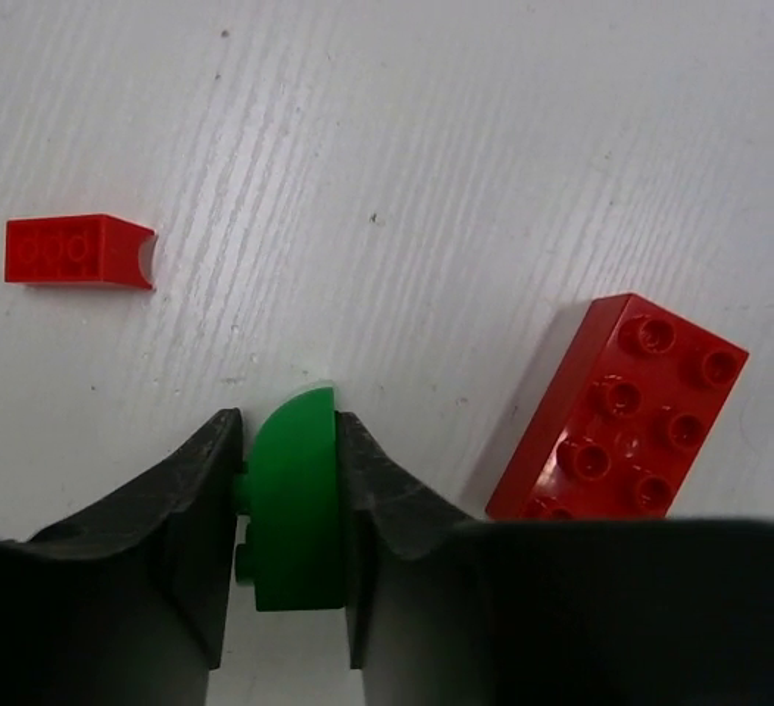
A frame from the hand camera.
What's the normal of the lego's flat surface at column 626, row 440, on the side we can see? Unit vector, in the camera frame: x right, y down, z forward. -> [0.06, 0.00, -1.00]
